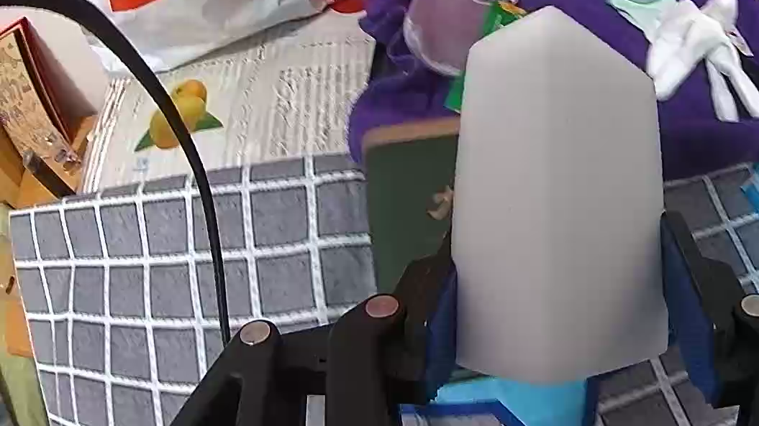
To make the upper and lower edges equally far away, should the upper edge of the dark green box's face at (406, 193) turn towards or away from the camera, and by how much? Turn it towards the camera by 28°.
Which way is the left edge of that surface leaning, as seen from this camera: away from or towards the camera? Away.
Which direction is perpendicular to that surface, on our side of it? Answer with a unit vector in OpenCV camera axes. [-0.24, -0.42, -0.87]
